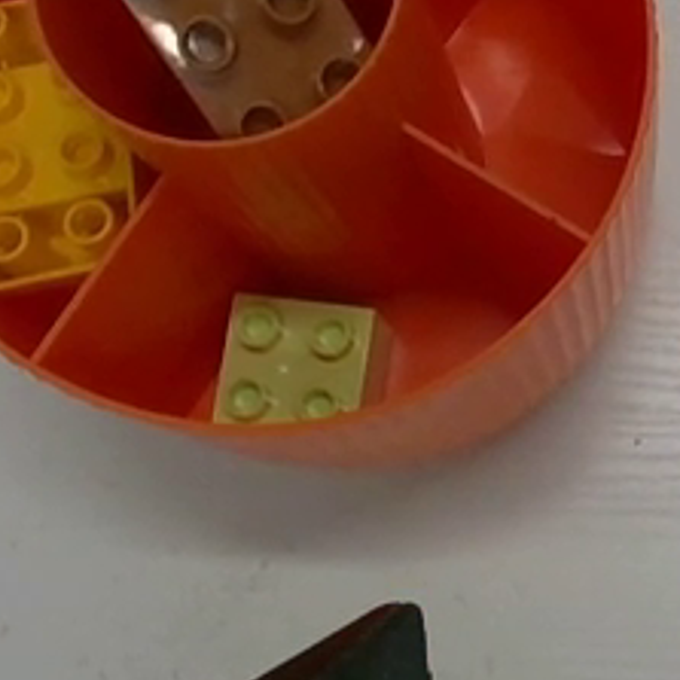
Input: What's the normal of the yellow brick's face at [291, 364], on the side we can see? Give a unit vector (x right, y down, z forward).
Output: (-0.22, -0.28, -0.93)
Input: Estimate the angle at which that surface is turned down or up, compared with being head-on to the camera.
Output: 16° up
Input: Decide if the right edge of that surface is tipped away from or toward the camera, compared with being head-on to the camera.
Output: Toward
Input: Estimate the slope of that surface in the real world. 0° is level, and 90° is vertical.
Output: 3°
